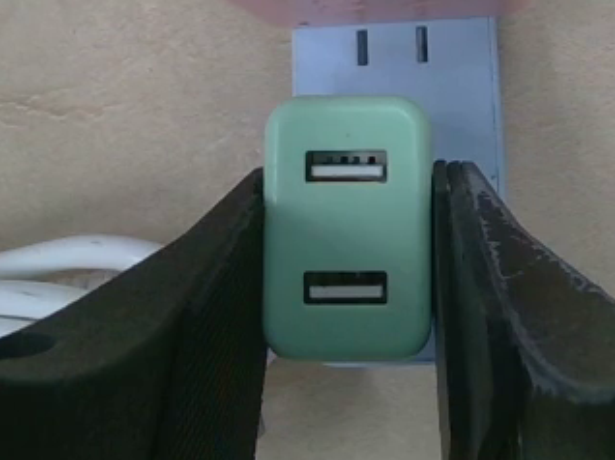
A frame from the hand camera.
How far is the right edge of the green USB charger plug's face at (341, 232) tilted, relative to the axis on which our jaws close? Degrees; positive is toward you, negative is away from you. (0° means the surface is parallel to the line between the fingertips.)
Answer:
5
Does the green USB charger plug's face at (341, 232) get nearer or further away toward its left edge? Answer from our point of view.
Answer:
further away
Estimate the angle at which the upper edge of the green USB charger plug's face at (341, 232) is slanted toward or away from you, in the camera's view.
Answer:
toward by 3 deg
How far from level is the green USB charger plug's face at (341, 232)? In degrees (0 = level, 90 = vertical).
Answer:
6 deg
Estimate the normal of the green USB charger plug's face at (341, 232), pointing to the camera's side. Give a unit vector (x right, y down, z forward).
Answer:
x=-0.20, y=0.04, z=-0.98
